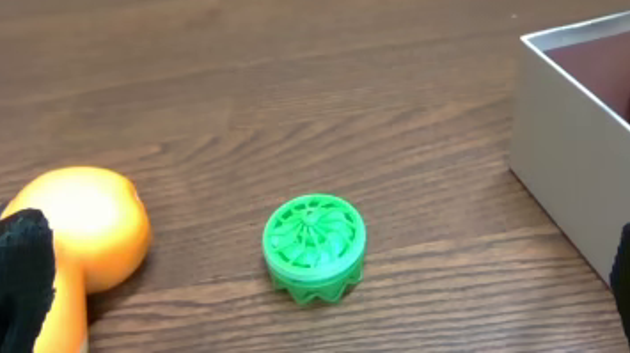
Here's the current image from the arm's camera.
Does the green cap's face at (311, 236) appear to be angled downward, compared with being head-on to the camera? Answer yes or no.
No.

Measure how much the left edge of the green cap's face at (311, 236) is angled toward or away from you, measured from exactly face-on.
Away by 7°.

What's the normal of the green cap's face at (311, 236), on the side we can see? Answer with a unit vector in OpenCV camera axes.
[-0.09, -0.71, -0.70]

